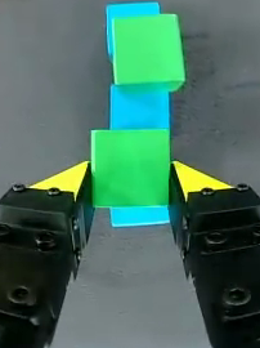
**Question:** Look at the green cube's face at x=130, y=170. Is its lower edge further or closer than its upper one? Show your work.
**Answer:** Normal (right, down, forward): [-0.06, 0.23, -0.97]
Result: Further

